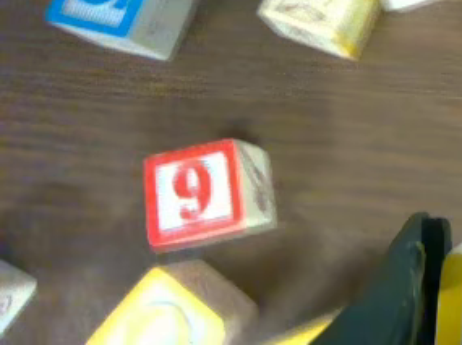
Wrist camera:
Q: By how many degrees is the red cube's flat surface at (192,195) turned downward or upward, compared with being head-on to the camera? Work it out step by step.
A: Normal (right, down, forward): x=-0.37, y=-0.03, z=-0.93
Result: 0°
